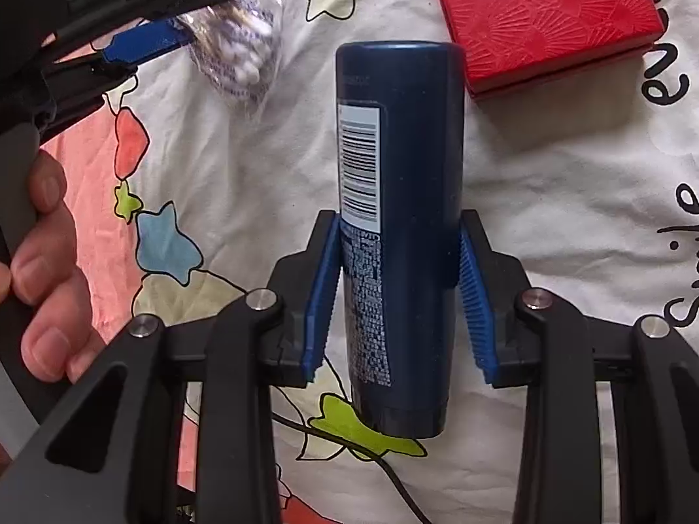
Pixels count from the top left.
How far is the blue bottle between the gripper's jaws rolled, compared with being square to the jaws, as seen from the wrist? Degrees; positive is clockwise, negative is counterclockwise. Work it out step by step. Ends: upper (398,41); lower (396,439)
Axis, lower to upper (right, down, forward): (-0.03, -0.91, -0.41)
Fingers: (0.10, -0.57, 0.81)
Result: 0
